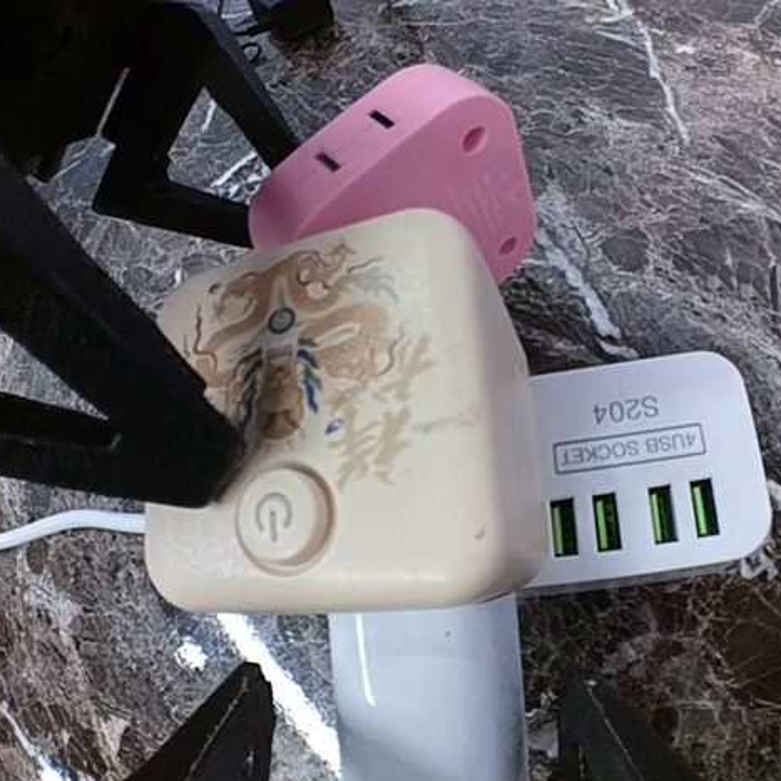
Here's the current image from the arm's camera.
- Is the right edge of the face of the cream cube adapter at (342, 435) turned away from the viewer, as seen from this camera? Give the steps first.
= Normal (right, down, forward): (-0.35, -0.29, -0.89)
Result: no
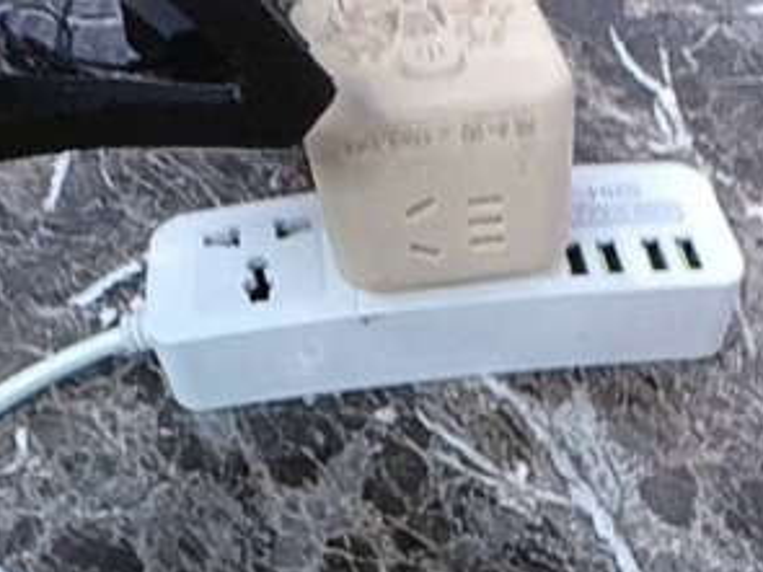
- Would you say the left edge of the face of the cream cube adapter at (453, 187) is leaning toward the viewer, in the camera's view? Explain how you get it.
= Normal (right, down, forward): (0.09, 0.72, -0.68)
Result: yes
